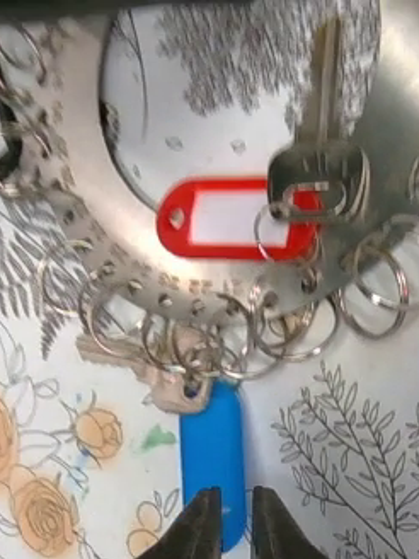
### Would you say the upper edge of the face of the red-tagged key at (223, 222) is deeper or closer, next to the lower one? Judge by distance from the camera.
Deeper.

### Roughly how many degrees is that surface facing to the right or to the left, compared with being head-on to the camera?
28 deg left.

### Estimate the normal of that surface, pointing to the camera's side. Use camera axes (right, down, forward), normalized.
(-0.48, -0.09, -0.87)

